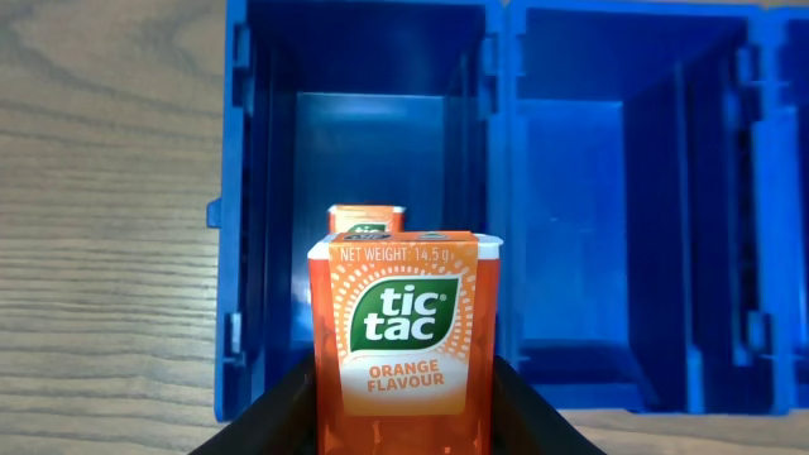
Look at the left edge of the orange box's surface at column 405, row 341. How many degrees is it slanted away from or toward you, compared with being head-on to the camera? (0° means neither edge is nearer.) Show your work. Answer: Normal (right, down, forward): (0.03, 0.02, -1.00)
Result: toward me by 2 deg
